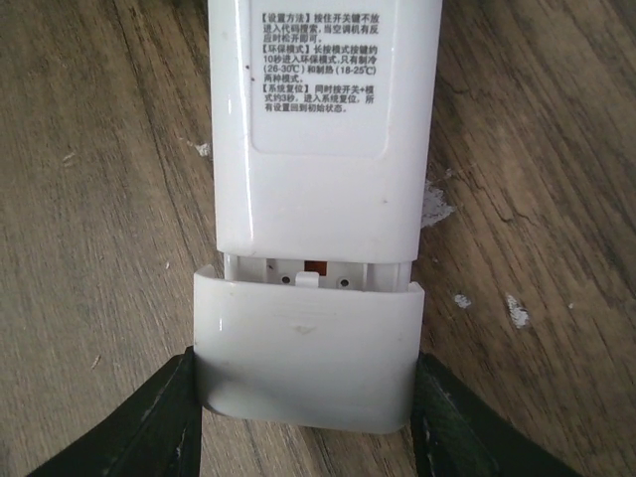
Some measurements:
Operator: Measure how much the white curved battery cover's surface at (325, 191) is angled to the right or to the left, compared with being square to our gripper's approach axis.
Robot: to the left by 3 degrees
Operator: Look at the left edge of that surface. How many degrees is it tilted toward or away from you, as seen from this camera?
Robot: away from me by 2 degrees
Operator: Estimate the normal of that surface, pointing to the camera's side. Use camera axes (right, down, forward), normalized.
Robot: x=-0.06, y=0.11, z=-0.99
